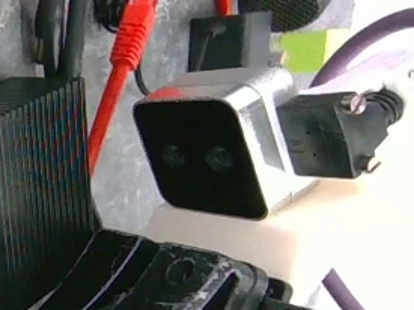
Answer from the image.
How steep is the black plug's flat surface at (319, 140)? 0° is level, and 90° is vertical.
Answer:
80 deg
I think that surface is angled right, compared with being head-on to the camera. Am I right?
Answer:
no
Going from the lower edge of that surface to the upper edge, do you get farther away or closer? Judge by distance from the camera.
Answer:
closer
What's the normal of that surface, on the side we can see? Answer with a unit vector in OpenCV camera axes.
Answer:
(-0.48, 0.39, -0.78)
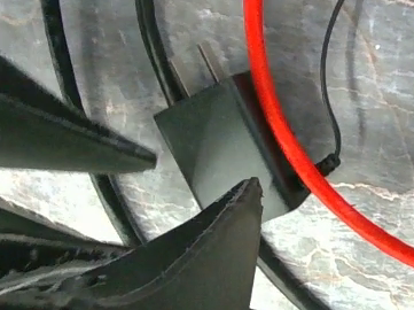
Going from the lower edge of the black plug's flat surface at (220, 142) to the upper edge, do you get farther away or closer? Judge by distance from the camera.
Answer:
closer
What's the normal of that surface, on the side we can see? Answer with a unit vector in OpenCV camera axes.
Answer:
(-0.48, 0.26, -0.84)
